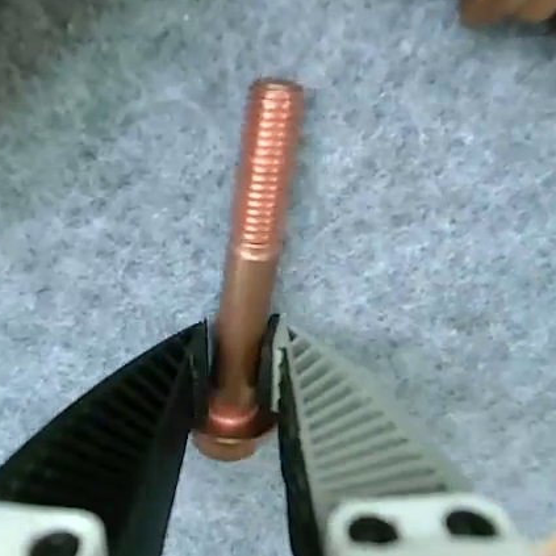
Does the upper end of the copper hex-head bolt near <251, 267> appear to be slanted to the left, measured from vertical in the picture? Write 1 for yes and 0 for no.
0
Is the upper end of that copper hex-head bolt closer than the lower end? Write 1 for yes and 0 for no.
1
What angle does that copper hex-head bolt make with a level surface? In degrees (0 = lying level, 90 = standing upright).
0°.
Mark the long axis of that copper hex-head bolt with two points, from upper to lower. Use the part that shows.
<279, 79> and <223, 459>
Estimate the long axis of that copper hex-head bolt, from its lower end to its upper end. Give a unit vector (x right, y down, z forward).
(0.15, -0.83, -0.53)
